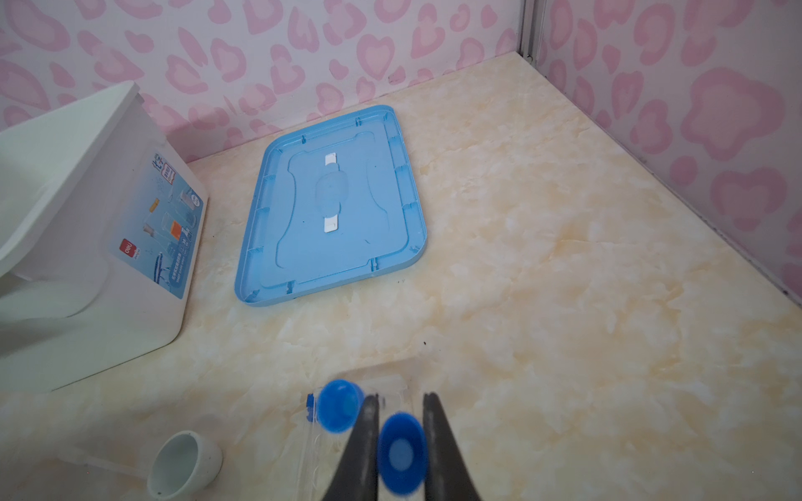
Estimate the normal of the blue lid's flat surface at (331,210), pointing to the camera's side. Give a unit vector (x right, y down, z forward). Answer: (-0.21, -0.57, -0.79)
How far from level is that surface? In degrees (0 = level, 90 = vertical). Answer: 0°.
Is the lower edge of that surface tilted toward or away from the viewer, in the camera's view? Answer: Toward.
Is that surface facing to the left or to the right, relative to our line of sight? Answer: Left.
